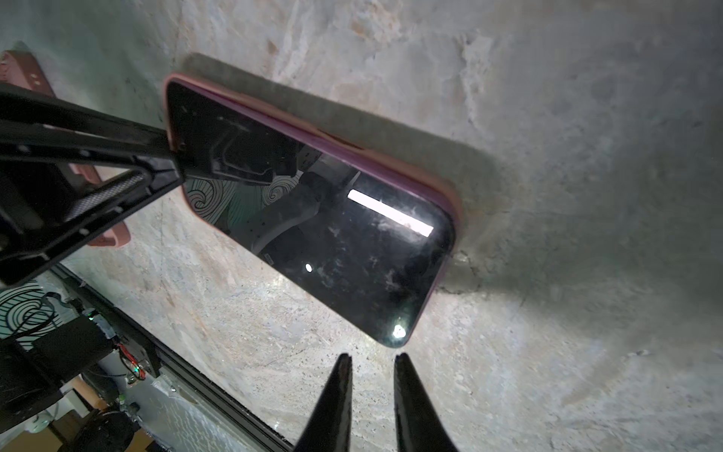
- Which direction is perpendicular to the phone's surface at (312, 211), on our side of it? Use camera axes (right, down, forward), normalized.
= x=-0.46, y=0.39, z=-0.80
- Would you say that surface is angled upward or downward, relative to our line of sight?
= down
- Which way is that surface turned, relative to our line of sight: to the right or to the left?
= left
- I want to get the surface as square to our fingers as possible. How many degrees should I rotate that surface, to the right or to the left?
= turn it 26 deg right
